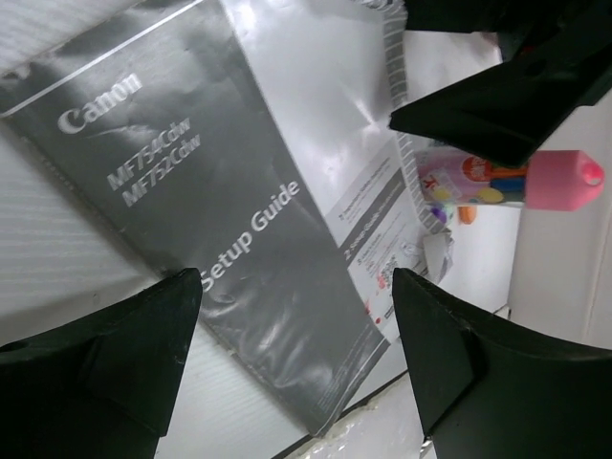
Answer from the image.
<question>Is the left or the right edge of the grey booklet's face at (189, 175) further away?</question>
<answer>right</answer>
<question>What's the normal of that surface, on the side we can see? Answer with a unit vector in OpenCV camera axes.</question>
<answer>(0.73, 0.18, -0.66)</answer>
